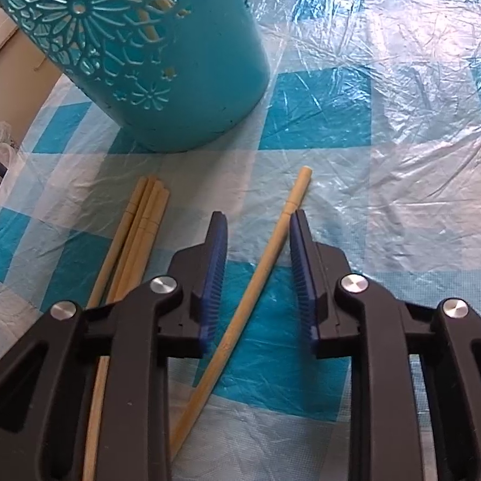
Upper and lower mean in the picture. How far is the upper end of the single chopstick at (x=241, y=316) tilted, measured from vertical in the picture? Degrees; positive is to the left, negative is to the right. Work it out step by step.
Ends: upper (x=308, y=167); lower (x=168, y=455)
Result: -26
